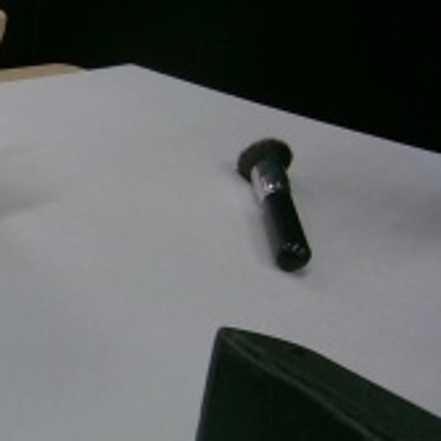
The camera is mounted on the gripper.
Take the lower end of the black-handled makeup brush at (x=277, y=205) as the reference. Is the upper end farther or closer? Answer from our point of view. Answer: Farther
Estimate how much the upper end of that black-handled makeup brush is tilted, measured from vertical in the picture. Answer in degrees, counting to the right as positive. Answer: -17
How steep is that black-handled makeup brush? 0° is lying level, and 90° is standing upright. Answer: 2°
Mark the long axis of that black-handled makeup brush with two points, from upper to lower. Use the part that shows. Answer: (x=257, y=141) and (x=296, y=270)
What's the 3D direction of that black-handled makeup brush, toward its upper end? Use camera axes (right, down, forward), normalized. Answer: (-0.07, -0.45, 0.89)
